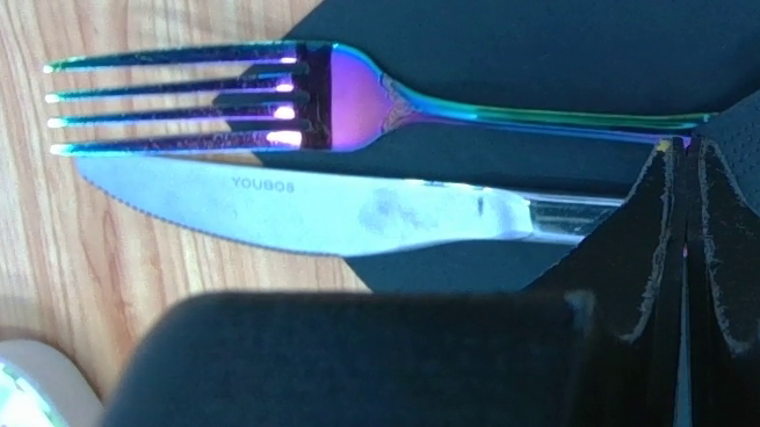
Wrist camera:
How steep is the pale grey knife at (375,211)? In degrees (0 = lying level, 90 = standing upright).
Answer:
0°.
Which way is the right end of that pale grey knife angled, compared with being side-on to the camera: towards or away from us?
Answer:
Towards.
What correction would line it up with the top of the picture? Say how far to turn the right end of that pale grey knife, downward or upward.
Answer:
Turn it up by 4°.
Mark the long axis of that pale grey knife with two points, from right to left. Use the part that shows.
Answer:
(619,227) and (68,192)
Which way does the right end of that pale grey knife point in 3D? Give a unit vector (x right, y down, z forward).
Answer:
x=0.89, y=0.09, z=-0.45
